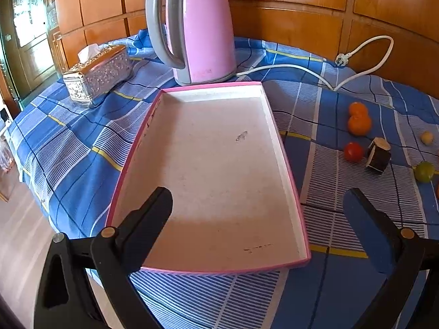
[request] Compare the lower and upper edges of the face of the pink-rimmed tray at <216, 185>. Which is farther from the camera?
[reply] The upper edge
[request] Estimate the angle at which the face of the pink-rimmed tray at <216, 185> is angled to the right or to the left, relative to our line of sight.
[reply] 9° to the left
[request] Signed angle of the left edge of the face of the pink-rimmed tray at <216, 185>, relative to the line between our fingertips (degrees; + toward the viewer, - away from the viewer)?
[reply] 1
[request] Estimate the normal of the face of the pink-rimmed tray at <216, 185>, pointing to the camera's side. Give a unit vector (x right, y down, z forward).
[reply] [-0.11, -0.64, -0.76]
